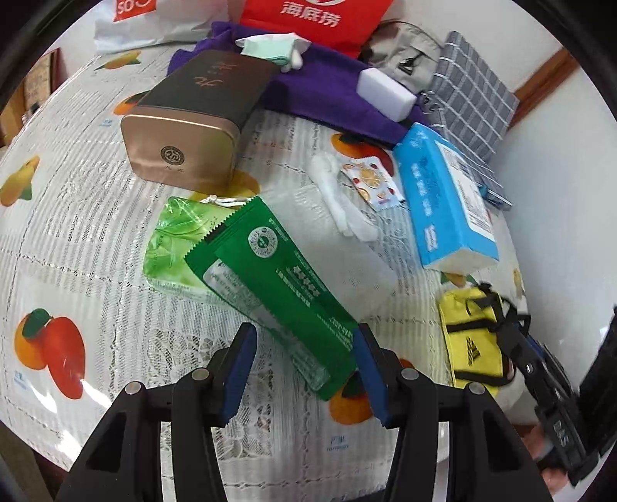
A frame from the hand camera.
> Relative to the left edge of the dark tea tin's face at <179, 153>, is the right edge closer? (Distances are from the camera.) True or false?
True
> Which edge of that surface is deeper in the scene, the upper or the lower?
Lower
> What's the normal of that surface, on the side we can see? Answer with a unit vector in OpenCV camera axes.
x=-0.09, y=0.88, z=-0.47
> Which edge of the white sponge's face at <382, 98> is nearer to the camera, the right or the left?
Right
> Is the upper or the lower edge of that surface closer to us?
Upper
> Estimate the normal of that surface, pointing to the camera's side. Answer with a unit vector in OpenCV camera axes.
x=-0.74, y=0.58, z=-0.34
